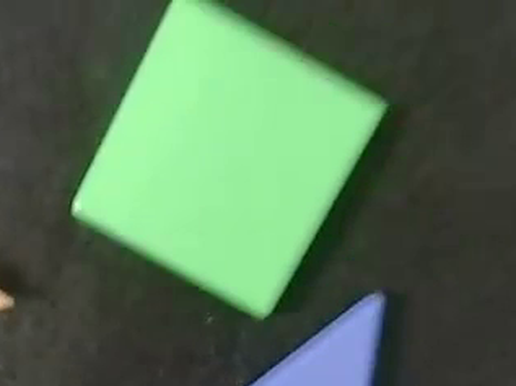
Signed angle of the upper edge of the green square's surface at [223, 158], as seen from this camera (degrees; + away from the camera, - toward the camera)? 7
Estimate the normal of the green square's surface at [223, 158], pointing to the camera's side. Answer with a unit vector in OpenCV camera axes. x=0.05, y=-0.08, z=-1.00
